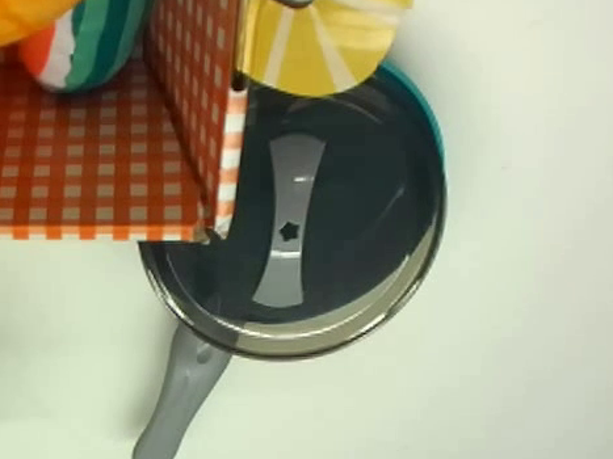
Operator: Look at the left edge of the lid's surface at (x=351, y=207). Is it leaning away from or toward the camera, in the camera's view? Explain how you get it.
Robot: Normal (right, down, forward): (0.24, 0.43, -0.87)
Result: Toward.
